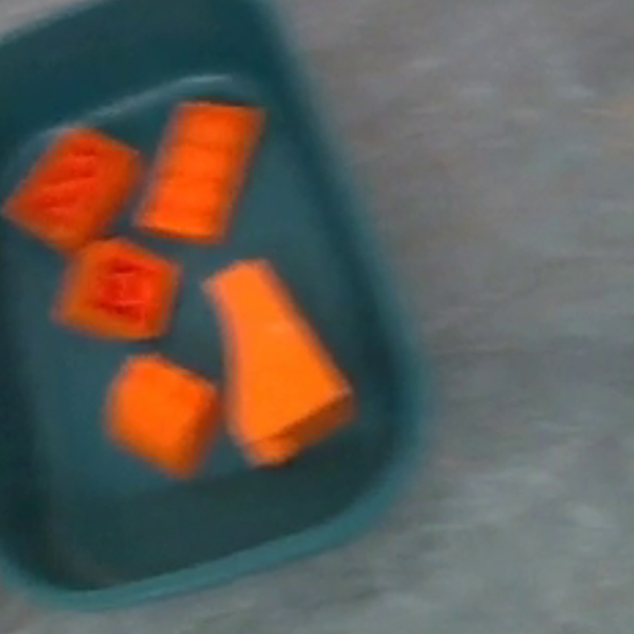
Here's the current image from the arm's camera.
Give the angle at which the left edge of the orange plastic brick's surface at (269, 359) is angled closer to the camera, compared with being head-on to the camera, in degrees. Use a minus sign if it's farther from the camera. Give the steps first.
Normal (right, down, forward): x=-0.18, y=-0.36, z=-0.92
Result: -13

